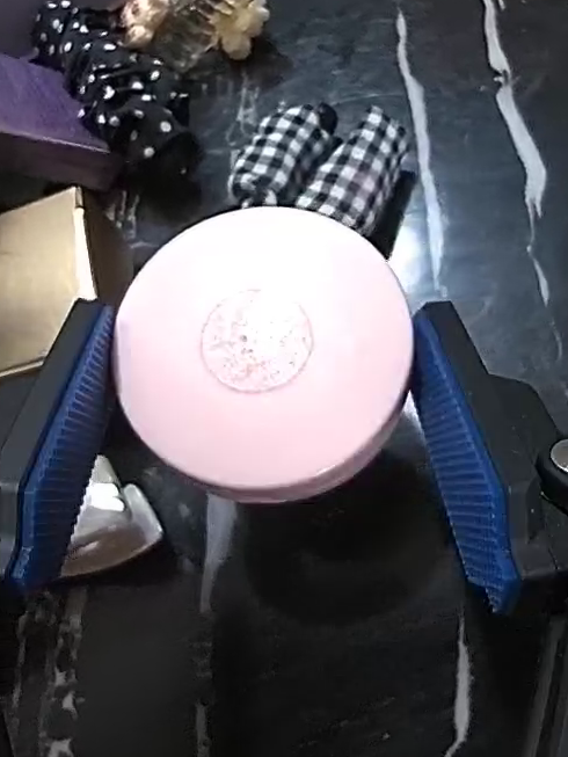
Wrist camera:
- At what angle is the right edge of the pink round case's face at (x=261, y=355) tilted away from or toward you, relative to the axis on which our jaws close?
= 10° toward me
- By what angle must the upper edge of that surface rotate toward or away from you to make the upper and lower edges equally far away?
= turn it 18° toward me
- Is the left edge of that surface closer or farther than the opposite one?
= farther
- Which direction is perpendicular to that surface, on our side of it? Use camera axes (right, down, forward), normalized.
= x=-0.14, y=-0.27, z=-0.95
